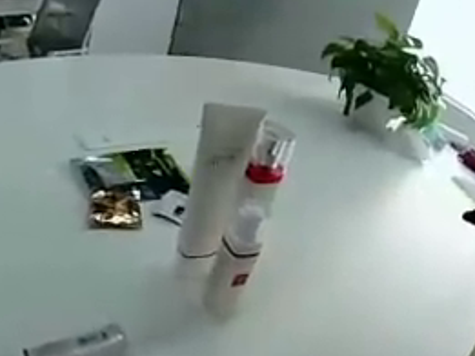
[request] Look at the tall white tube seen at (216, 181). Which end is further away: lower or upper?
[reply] lower
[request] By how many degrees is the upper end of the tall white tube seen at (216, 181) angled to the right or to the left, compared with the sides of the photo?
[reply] 15 deg right
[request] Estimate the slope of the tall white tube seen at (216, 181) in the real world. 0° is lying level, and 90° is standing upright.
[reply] 88 deg
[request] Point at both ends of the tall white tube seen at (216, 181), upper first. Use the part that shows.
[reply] (238, 102) and (194, 261)
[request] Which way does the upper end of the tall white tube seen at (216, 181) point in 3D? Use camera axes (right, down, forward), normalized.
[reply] x=0.26, y=-0.86, z=-0.43
